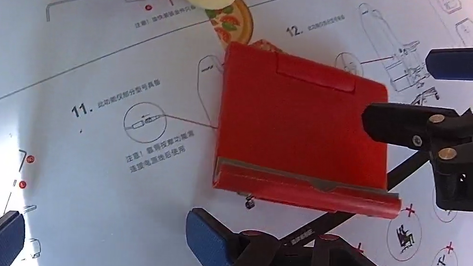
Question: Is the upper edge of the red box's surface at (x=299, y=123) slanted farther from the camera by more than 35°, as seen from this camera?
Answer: No.

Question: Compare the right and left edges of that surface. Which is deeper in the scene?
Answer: Right.

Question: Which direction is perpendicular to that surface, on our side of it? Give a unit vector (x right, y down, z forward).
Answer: (0.27, -0.31, -0.91)

